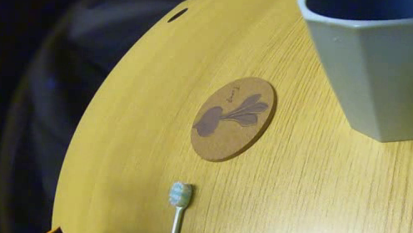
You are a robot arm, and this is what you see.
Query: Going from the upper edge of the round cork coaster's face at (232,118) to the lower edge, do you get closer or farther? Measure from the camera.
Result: Closer.
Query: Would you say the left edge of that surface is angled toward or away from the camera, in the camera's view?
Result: Away.
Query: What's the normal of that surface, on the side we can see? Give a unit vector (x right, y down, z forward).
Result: x=-0.63, y=-0.51, z=-0.59
